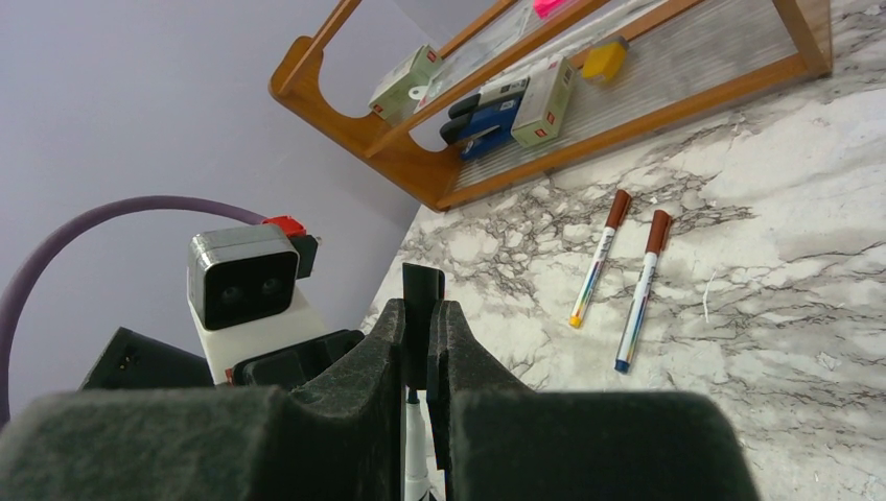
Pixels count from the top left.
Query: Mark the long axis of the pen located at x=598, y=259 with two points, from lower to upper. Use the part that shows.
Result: x=572, y=326 and x=625, y=191
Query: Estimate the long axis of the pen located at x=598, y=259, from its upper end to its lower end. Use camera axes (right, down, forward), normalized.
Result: x=-0.43, y=0.87, z=-0.24
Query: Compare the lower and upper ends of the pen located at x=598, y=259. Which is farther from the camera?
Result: The upper end.
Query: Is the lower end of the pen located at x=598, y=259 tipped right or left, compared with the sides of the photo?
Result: Left.
